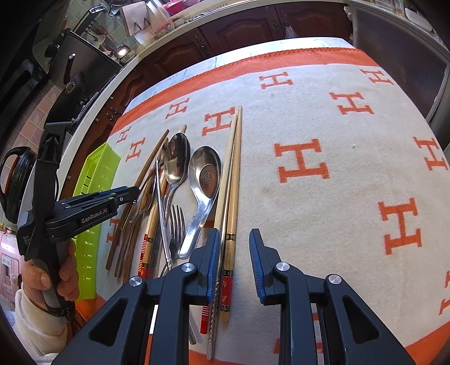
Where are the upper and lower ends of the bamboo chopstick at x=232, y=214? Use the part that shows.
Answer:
x=240, y=106 and x=224, y=321
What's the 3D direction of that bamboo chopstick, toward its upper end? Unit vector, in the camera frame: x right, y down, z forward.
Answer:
(0.09, -0.89, 0.45)
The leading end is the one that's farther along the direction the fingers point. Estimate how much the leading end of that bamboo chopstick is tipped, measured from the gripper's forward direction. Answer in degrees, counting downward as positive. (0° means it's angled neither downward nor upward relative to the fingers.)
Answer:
-52
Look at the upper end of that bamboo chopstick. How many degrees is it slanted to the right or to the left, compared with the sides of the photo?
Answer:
4° right
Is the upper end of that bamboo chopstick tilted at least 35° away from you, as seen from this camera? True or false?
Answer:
false
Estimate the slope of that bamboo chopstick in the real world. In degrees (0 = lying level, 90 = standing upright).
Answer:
1°
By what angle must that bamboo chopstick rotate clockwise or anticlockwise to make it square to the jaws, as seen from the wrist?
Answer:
turn it 5° anticlockwise
